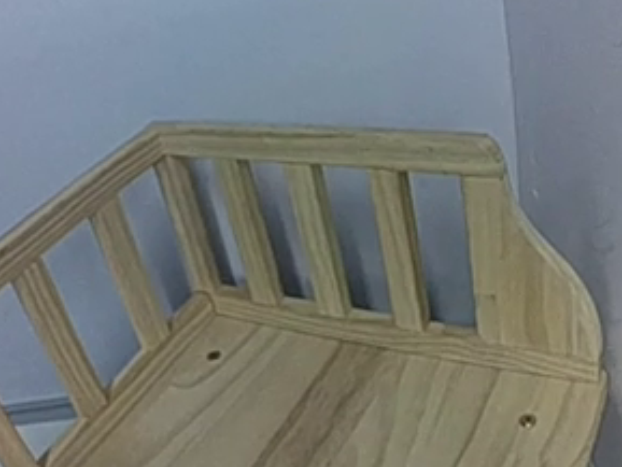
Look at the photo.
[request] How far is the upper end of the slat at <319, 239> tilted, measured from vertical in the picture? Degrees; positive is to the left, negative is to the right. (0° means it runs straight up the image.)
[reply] 13
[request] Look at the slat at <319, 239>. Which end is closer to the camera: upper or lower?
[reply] upper
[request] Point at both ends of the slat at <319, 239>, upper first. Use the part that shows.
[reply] <302, 161> and <338, 317>
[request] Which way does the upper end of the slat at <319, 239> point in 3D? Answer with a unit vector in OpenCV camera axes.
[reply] [-0.21, -0.88, -0.43]
